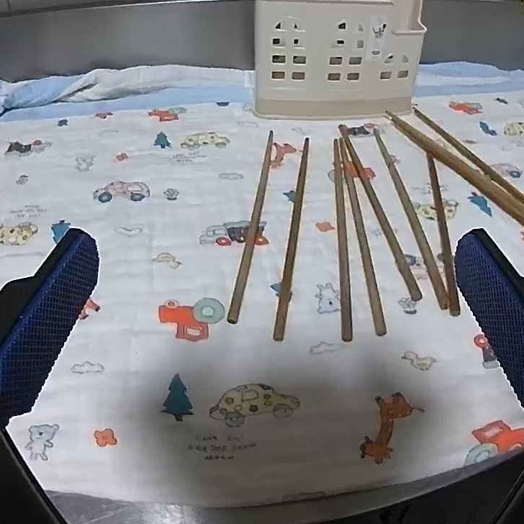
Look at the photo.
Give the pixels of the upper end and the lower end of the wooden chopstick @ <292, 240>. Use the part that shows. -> <306, 138> and <277, 341>
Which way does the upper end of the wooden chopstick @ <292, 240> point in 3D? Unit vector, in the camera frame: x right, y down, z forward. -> x=0.16, y=-0.76, z=0.64
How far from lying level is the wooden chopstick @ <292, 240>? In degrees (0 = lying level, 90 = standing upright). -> 1 degree
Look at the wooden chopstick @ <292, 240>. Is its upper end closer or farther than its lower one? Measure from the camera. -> farther
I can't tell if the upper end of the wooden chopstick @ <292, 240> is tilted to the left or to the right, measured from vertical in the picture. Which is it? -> right
